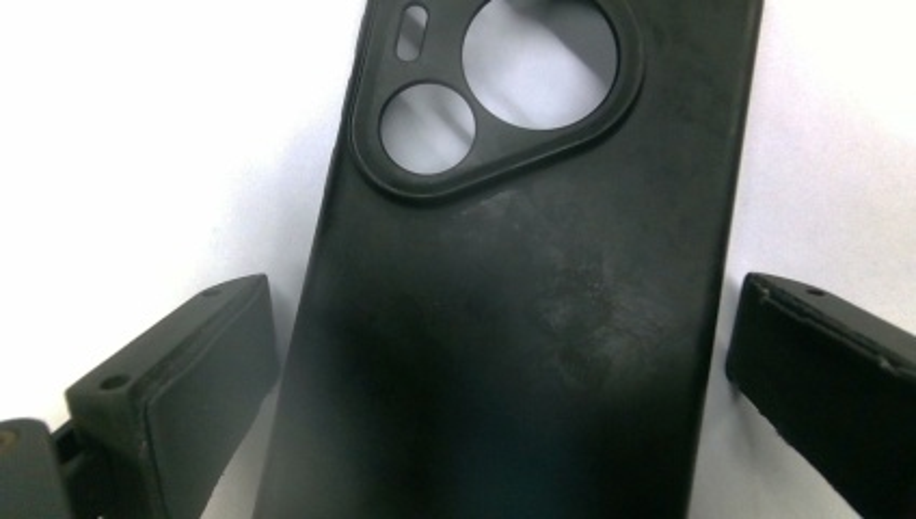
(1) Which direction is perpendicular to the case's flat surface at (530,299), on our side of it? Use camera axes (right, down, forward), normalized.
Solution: (0.00, -0.07, -1.00)
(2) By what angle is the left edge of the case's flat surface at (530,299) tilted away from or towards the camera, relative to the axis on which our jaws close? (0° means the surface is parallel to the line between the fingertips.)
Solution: 0°
